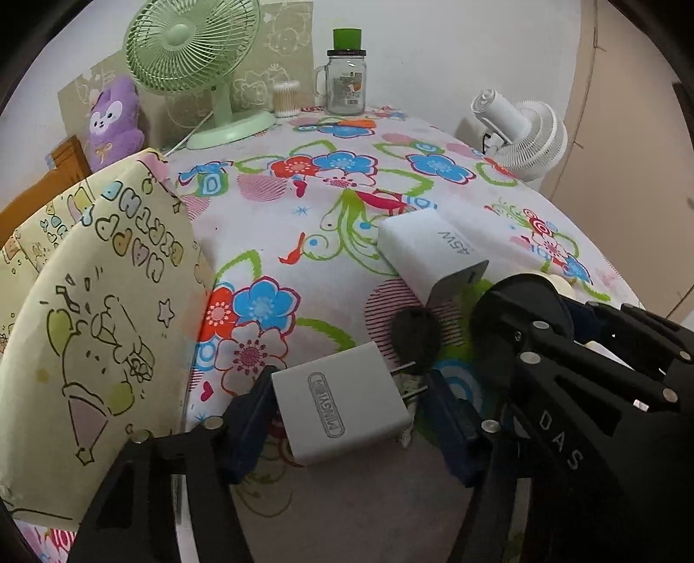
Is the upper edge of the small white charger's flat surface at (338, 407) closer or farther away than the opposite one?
Farther away.
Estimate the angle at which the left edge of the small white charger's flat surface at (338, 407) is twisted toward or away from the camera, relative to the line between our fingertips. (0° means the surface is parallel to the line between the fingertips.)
Away by 1 degree.
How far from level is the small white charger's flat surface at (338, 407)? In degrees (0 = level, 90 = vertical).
1 degree.
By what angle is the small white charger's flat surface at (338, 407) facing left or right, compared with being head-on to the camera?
Left by 2 degrees.
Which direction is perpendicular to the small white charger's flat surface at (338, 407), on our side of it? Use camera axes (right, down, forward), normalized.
x=0.00, y=-0.65, z=-0.76
